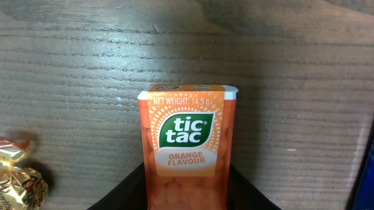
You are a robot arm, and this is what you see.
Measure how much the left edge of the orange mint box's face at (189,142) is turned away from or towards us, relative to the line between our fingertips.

4 deg towards us

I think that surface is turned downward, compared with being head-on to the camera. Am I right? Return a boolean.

true

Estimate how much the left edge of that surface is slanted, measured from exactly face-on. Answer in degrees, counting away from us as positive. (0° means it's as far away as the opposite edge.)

-2

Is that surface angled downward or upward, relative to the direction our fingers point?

upward

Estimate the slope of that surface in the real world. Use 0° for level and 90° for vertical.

4 deg

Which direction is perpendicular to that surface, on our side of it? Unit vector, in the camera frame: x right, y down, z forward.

[0.02, 0.19, -0.98]

